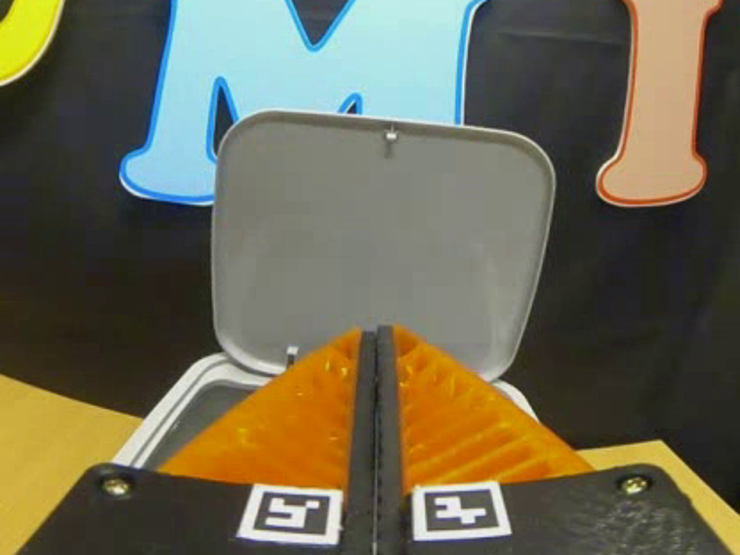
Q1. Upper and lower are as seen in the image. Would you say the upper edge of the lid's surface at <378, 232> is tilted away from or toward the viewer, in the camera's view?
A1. toward

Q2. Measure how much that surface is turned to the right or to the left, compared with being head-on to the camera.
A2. left by 1°

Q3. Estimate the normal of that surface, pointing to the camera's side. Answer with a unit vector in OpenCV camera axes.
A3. (-0.03, 0.43, -0.90)

